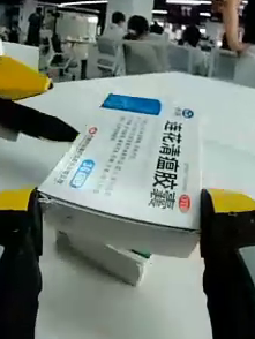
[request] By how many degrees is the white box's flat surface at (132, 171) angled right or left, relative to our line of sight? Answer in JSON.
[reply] {"direction": "right", "degrees": 7}
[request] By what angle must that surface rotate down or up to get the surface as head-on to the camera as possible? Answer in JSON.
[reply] {"turn": "down", "degrees": 46}
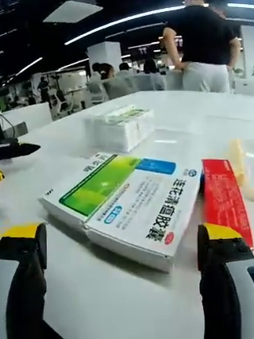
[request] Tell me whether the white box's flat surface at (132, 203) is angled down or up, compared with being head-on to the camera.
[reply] up
